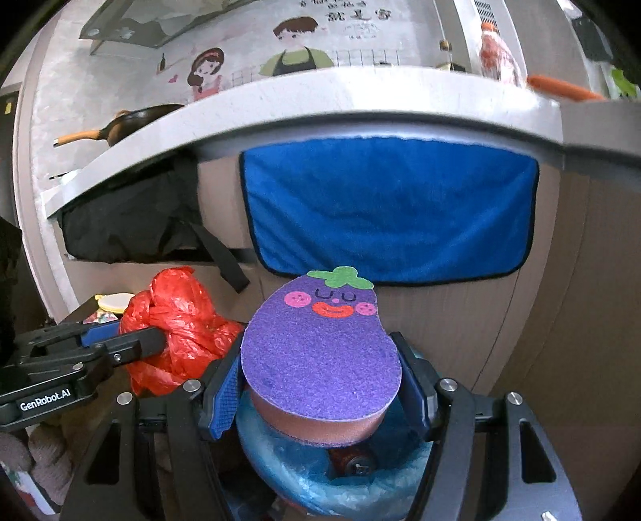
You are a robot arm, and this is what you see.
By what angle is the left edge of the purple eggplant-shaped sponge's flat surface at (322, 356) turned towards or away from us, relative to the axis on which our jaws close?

1 degree towards

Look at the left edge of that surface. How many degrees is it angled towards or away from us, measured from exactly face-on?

2 degrees towards

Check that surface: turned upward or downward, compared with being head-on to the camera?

up

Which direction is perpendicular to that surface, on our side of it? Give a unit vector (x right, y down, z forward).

[0.02, -0.90, -0.44]

